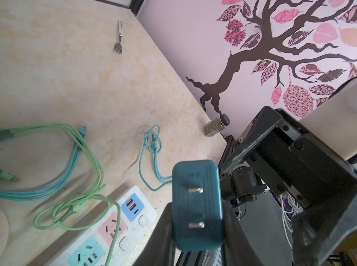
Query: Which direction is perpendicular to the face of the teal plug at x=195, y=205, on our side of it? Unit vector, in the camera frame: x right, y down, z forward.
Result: (-0.09, -0.31, -0.95)
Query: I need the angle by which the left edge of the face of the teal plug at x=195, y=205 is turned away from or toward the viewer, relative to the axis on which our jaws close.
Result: 1 degree toward the viewer.
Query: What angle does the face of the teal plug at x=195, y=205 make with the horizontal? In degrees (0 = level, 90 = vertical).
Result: 45 degrees.
